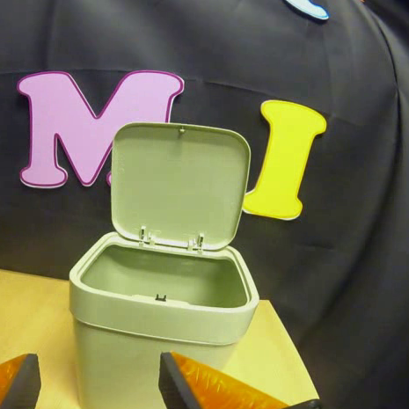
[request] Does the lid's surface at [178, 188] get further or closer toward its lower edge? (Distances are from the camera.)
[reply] Further
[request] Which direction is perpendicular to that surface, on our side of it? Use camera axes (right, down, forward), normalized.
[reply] x=0.03, y=0.30, z=-0.95
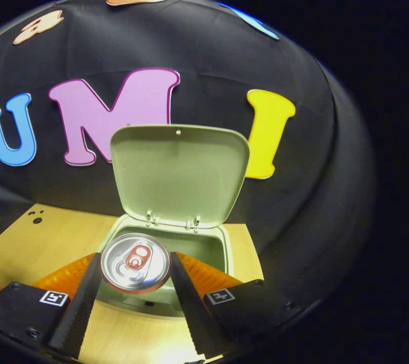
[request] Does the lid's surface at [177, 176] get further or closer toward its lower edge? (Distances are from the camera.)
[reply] Further
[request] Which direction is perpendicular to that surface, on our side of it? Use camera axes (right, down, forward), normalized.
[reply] x=0.03, y=0.55, z=-0.83
